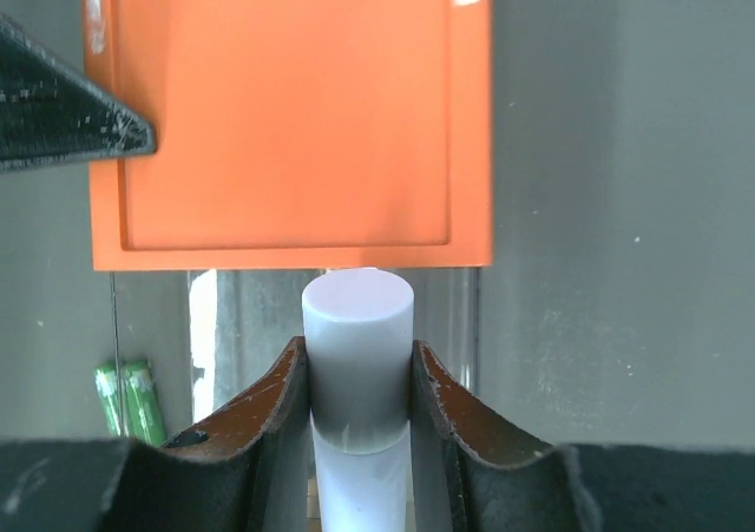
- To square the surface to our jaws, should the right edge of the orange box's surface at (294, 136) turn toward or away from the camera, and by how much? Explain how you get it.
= Normal (right, down, forward): [-0.12, 0.01, -0.99]
Line between the fingertips: [1.00, 0.01, 0.01]
Result: Turn it away from the camera by 8 degrees.
